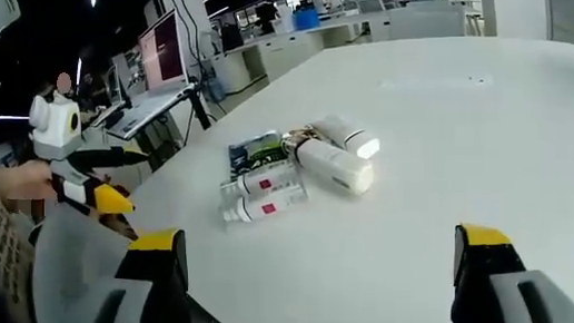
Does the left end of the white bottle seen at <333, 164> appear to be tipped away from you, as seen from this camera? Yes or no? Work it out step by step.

Ends: left <296, 144>; right <371, 183>
Axis, right to left (right, down, forward): x=-0.54, y=-0.35, z=0.77
Result: Yes.

